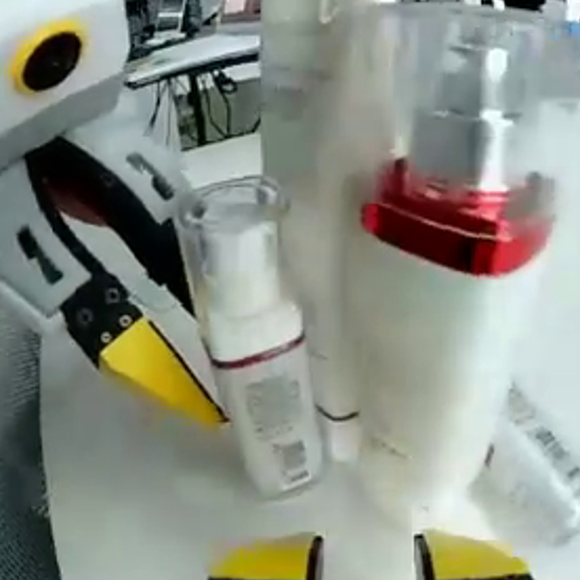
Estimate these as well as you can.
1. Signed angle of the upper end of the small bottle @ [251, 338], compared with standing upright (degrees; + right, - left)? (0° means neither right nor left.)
0
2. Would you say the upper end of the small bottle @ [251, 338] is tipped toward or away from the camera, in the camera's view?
Toward.
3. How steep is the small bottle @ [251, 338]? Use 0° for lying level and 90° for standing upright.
85 degrees.
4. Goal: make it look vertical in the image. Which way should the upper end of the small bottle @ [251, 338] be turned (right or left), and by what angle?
Turn it right by 14 degrees.
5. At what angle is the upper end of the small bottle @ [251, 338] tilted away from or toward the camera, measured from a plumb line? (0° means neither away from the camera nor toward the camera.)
Away by 5 degrees.
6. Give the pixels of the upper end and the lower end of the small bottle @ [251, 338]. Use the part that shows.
[219, 182] and [294, 492]
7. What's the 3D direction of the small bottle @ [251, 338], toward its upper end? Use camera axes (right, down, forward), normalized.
[-0.13, -0.85, -0.51]
